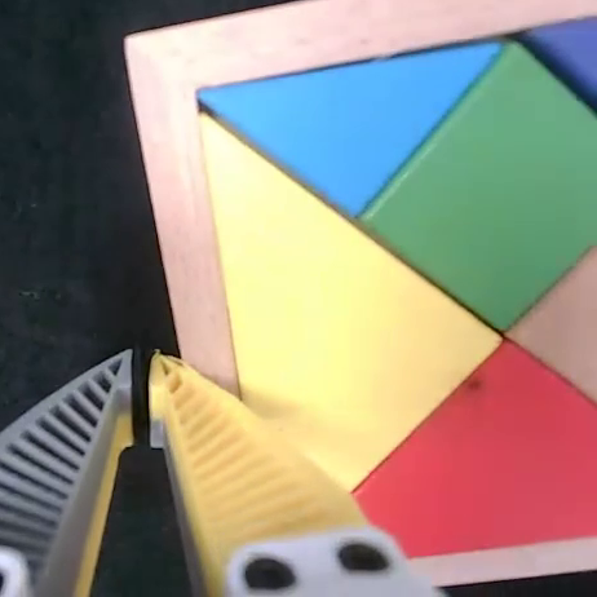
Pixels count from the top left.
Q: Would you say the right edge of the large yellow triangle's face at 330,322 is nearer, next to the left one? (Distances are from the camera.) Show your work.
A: Normal (right, down, forward): x=0.16, y=0.31, z=-0.94
Result: Nope.
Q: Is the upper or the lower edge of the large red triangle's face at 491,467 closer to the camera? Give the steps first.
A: Normal (right, down, forward): x=0.22, y=0.31, z=-0.93
Result: Upper.
